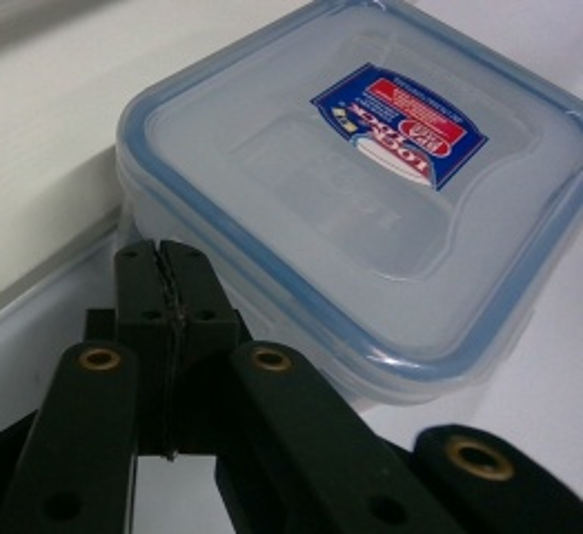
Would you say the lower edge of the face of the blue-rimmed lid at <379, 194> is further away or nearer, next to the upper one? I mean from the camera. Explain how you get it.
Normal (right, down, forward): x=0.39, y=-0.52, z=-0.76
Result: nearer
